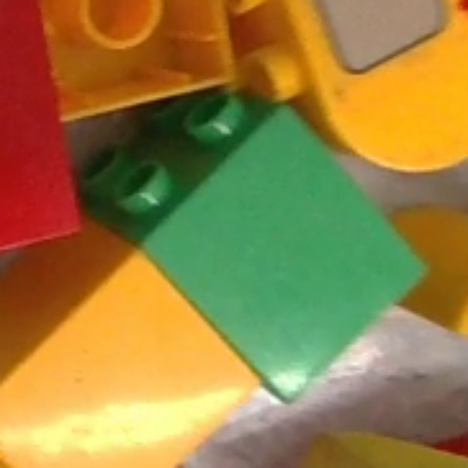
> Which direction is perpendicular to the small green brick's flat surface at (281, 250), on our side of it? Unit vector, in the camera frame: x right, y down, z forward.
[0.47, 0.21, -0.86]
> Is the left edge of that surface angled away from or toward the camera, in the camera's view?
Toward
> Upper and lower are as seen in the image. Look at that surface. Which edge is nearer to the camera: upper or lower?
Upper
